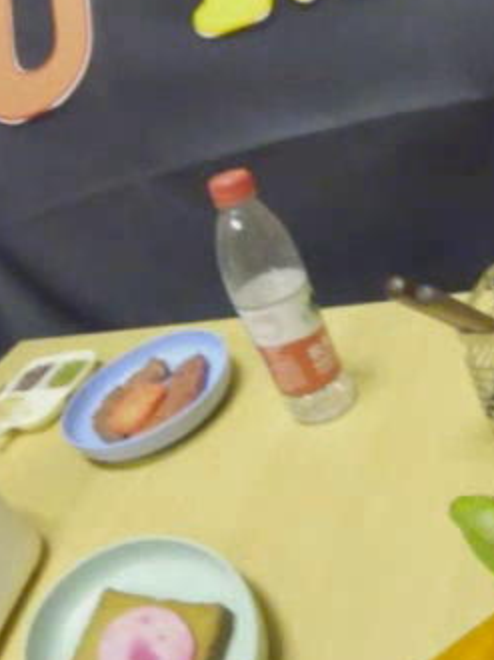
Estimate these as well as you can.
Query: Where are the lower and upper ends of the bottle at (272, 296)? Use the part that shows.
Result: (328, 420) and (229, 170)
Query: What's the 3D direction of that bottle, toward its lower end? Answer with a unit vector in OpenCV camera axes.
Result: [0.36, 0.87, 0.33]
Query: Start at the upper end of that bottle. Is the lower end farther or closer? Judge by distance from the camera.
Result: Farther
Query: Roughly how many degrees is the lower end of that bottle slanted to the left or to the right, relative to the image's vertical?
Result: Right by 22 deg
